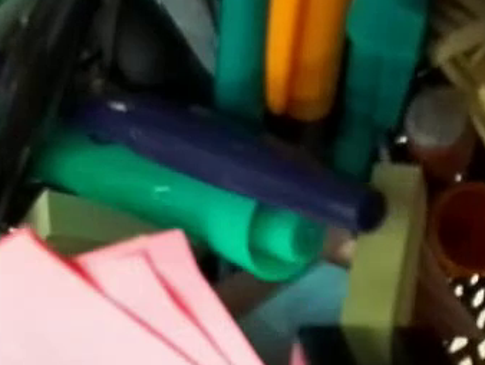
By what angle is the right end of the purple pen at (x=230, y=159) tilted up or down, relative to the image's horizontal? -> 22 deg down.
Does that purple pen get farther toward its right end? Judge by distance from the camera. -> No.
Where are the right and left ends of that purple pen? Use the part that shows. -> (x=382, y=219) and (x=77, y=99)
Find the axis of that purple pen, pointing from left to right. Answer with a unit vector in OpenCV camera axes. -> x=0.70, y=0.29, z=-0.66
